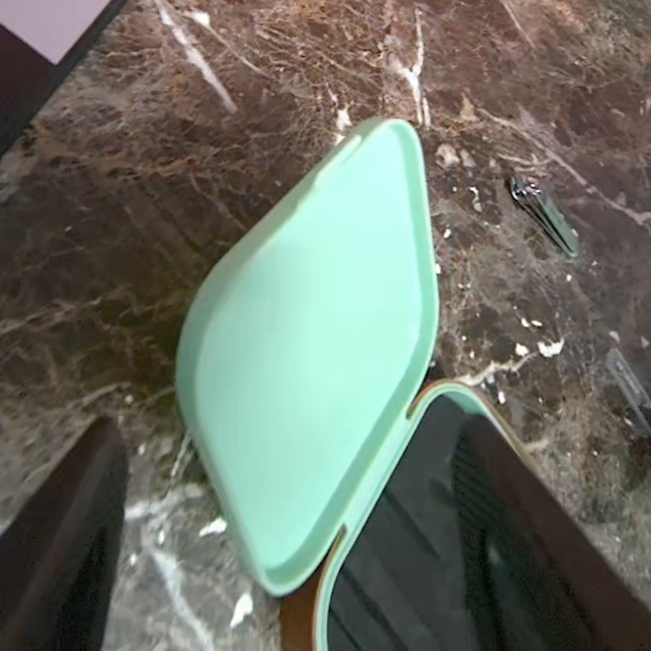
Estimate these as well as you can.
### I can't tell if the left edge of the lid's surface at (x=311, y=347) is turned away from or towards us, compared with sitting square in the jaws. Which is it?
Towards

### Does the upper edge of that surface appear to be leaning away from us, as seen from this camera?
Nope

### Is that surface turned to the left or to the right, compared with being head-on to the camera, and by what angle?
54° right

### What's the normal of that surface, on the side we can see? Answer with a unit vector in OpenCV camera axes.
(0.78, 0.30, -0.55)

